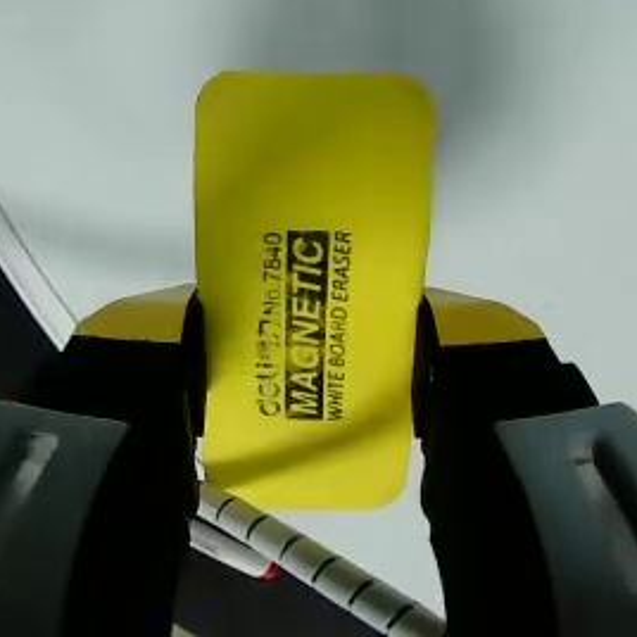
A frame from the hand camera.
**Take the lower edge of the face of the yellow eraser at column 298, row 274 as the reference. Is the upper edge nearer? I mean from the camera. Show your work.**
Normal (right, down, forward): x=0.03, y=0.34, z=-0.94
Result: Yes.

